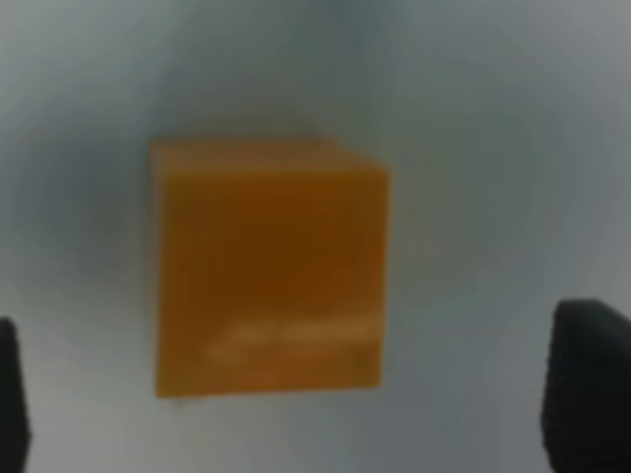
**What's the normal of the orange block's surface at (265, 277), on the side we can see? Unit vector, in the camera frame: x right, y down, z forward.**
x=0.28, y=0.27, z=-0.92

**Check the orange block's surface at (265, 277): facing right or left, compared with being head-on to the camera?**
right

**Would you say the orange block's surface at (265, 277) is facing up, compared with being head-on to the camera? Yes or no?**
no

